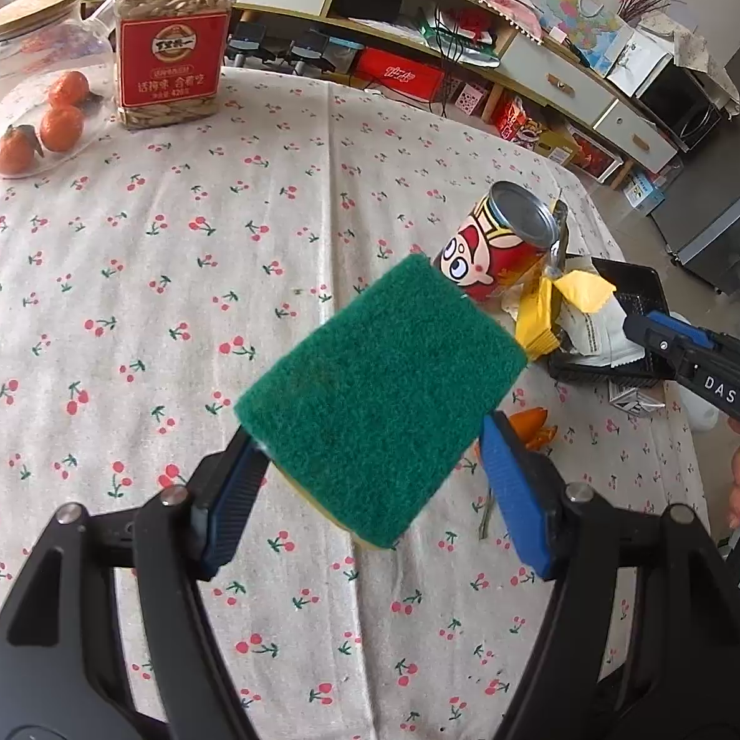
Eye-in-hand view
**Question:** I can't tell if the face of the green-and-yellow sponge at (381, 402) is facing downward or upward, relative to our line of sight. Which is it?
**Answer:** up

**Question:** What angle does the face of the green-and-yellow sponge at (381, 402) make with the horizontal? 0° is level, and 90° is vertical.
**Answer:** 5 deg

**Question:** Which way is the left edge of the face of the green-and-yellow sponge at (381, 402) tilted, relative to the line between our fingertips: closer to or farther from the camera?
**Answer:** closer

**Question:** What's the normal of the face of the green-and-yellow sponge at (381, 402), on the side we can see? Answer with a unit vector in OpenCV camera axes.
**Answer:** x=0.27, y=-0.35, z=-0.90

